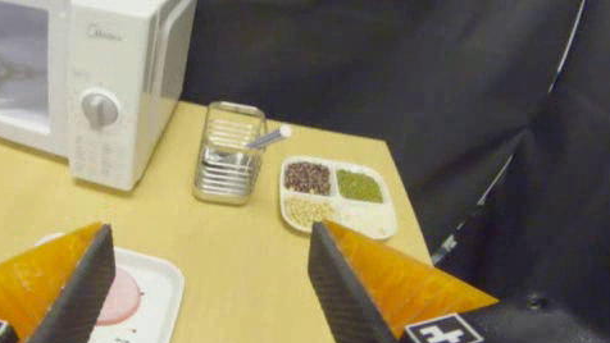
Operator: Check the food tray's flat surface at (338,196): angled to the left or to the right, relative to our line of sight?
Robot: right
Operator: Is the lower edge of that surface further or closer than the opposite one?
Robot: closer
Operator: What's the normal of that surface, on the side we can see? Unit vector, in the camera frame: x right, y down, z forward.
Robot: x=0.31, y=-0.74, z=-0.60
